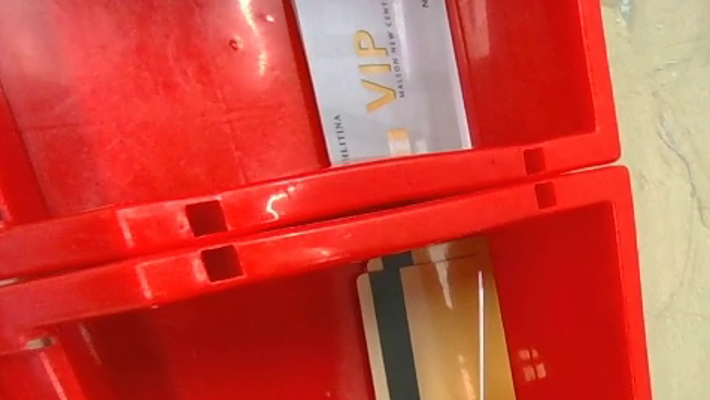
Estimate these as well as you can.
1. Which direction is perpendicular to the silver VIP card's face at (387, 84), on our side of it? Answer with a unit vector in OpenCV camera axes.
(0.32, -0.08, -0.94)
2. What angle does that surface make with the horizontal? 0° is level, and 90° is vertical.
3°.
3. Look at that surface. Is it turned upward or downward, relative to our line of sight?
Up.
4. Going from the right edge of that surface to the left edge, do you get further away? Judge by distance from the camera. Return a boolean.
False
